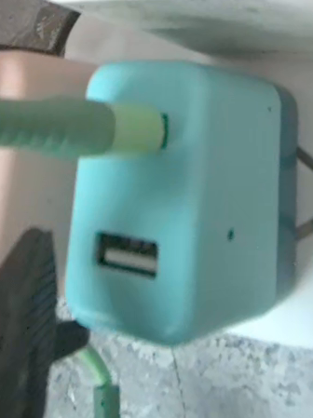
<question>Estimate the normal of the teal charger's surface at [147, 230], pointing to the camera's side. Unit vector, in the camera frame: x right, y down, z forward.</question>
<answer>[-0.53, 0.07, -0.84]</answer>
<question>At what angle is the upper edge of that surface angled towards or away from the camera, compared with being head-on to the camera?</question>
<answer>Towards by 6 deg</answer>
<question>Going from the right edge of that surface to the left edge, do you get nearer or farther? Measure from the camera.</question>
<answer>Farther</answer>
